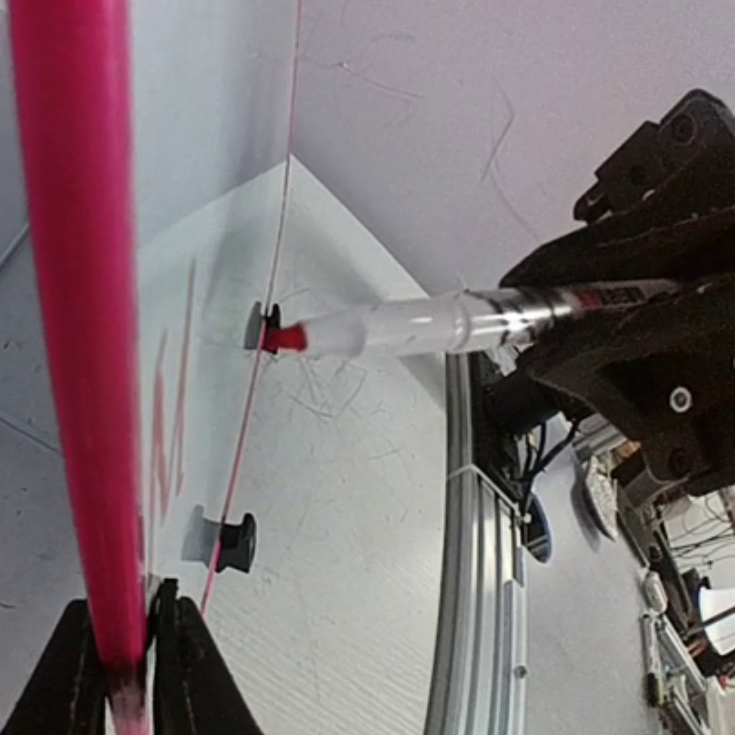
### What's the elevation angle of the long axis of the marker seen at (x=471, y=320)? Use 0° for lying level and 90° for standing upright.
31 degrees

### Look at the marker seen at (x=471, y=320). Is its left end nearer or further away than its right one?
nearer

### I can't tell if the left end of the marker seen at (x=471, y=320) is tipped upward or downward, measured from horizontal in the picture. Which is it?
down

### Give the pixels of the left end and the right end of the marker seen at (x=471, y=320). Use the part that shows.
(x=263, y=348) and (x=679, y=286)

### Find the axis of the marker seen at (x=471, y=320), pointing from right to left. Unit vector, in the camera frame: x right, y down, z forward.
(-0.87, 0.13, -0.48)

